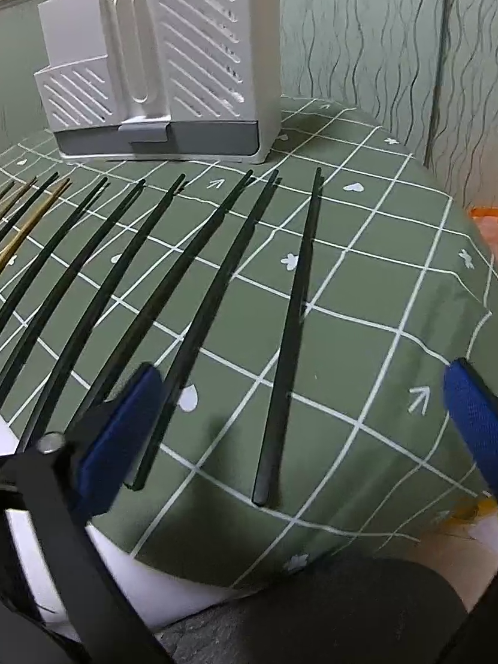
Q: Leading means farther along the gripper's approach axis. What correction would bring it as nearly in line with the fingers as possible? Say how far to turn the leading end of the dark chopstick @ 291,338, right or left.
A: Turn it left by 8 deg
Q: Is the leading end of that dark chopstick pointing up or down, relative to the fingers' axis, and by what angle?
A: Up by 29 deg
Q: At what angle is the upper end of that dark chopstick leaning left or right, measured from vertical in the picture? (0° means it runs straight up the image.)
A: Right by 10 deg
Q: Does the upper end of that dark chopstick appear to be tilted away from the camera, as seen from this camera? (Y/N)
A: Y
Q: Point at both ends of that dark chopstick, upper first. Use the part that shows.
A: 319,168 and 262,506
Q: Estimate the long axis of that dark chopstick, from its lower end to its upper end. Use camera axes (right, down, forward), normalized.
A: [0.21, -0.80, 0.56]
